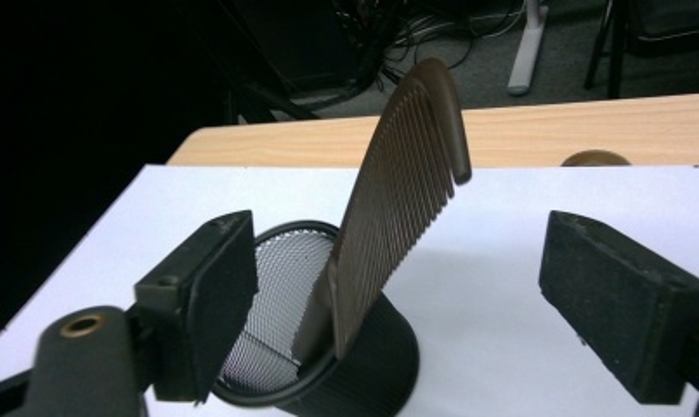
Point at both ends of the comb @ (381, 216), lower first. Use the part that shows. (309, 366) and (452, 66)
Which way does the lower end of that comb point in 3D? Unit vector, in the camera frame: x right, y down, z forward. (-0.25, 0.66, 0.71)
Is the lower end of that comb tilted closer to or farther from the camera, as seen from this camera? Farther
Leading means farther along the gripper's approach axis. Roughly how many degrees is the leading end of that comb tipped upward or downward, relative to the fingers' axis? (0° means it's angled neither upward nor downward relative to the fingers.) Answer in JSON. {"direction": "down", "degrees": 61}
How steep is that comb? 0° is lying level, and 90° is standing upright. 52 degrees
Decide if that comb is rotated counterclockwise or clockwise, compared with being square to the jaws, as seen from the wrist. CW
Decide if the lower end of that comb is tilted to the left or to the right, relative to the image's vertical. Left
